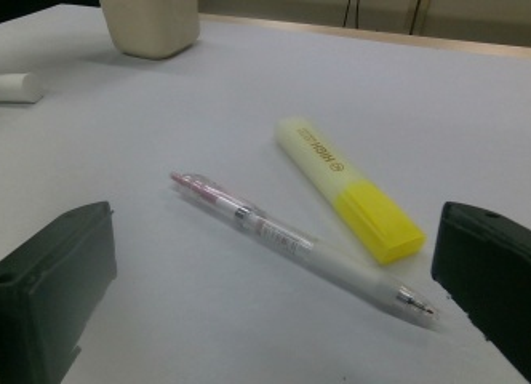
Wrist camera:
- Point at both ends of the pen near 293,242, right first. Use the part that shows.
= 434,323 and 171,173
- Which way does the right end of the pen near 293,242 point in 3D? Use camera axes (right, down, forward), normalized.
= [0.81, 0.41, -0.42]
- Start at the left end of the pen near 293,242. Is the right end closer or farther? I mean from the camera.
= closer
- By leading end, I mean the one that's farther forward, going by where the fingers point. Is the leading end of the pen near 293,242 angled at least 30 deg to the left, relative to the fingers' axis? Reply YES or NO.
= YES
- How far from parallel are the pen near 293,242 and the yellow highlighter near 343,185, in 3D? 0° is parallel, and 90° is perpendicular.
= 30 deg
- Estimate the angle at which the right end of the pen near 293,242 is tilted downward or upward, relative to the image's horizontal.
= 30 deg down
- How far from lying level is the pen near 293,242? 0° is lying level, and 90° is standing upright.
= 2 deg
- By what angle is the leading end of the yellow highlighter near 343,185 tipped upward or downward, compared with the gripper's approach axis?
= 21 deg up
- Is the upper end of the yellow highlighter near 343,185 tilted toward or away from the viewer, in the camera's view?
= away
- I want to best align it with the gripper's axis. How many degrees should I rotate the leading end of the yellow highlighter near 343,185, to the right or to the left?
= turn it 22 deg right
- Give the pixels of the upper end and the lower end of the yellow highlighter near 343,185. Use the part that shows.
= 280,121 and 411,255
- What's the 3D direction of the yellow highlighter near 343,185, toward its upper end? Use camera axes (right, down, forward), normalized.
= [-0.41, -0.59, 0.69]
